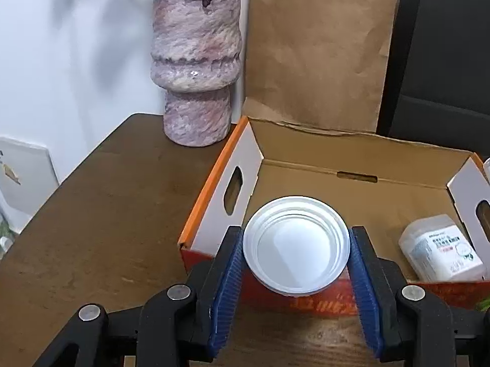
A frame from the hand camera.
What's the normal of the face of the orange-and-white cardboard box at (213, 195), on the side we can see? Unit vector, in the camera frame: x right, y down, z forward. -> [0.92, -0.13, -0.36]
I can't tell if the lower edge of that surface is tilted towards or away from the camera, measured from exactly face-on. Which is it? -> Towards the camera
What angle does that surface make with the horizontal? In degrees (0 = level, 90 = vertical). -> 70°
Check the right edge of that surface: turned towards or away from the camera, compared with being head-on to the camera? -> Away from the camera
